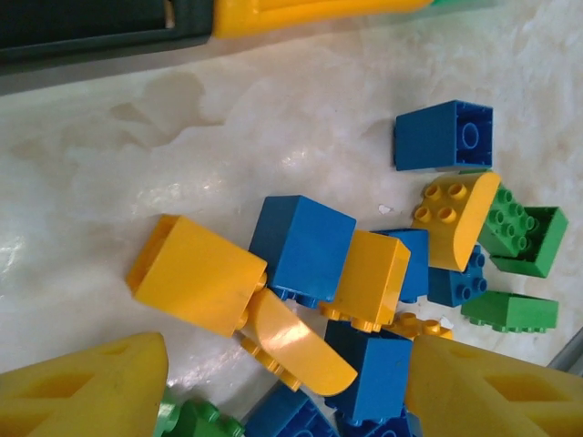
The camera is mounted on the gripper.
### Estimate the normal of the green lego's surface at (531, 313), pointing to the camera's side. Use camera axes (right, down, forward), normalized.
[0.47, 0.04, -0.88]

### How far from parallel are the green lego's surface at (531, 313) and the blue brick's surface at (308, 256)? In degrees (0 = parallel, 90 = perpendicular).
2°

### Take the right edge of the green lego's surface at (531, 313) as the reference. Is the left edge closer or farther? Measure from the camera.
Closer

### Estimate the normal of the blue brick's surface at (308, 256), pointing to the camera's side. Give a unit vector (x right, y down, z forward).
[0.48, 0.01, -0.88]

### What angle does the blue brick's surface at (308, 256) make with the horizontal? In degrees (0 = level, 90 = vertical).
1°

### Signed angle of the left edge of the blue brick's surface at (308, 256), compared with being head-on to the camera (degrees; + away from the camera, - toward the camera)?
-32

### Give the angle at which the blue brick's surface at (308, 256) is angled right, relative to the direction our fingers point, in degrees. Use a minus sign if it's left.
31

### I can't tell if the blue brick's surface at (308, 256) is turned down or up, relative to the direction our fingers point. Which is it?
Up

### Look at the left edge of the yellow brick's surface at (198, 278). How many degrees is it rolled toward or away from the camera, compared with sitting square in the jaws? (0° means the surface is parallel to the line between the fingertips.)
Toward the camera by 29°

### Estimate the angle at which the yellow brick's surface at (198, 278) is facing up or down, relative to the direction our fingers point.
Up by 24°

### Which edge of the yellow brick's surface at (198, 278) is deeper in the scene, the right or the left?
The right edge

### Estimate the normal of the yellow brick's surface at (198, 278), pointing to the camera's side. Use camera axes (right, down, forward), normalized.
[0.49, 0.03, -0.87]

